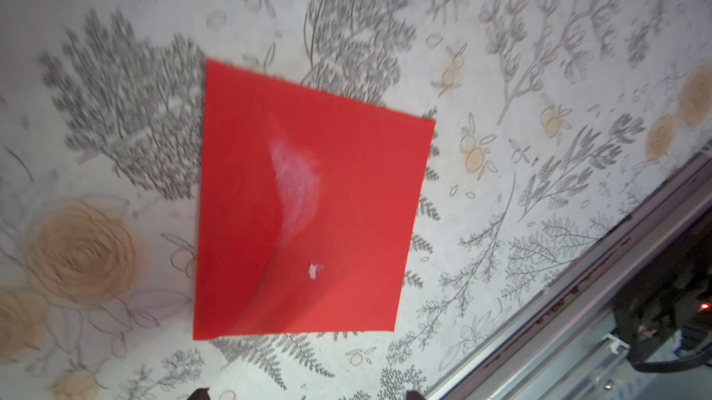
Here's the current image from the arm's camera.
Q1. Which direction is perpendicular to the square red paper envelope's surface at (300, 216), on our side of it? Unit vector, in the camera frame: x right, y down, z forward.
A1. x=0.41, y=0.09, z=-0.91

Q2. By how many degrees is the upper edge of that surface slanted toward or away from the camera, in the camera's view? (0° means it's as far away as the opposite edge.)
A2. Toward the camera by 8 deg

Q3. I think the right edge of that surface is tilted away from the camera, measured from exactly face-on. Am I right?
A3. Yep

